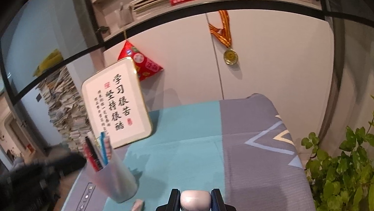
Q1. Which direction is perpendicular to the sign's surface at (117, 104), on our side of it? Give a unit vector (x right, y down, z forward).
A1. (-0.01, 0.01, -1.00)

